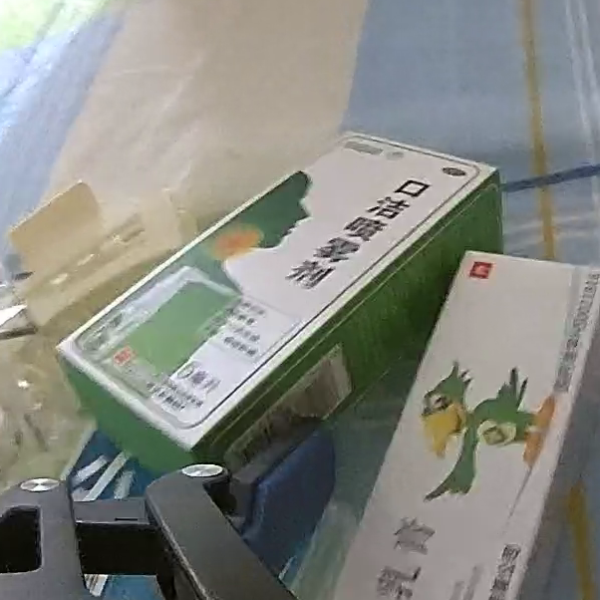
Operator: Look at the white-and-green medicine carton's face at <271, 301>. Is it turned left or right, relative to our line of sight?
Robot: Left
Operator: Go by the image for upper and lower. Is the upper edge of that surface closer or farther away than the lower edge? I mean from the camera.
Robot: Farther away
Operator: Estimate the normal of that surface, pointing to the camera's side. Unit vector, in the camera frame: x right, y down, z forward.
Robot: (-0.22, -0.76, -0.61)
